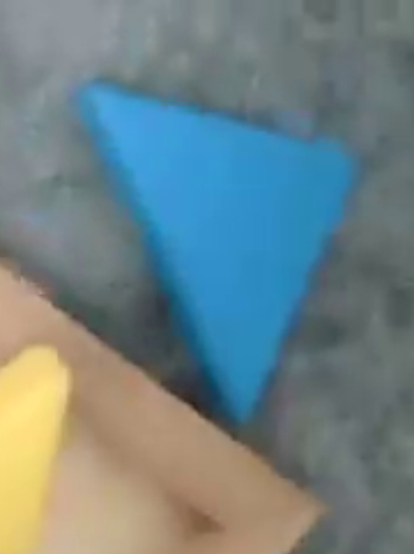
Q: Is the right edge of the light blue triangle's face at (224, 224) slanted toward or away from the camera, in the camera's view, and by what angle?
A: Away by 20 degrees.
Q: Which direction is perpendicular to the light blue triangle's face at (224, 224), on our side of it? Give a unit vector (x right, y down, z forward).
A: (0.34, 0.03, -0.94)
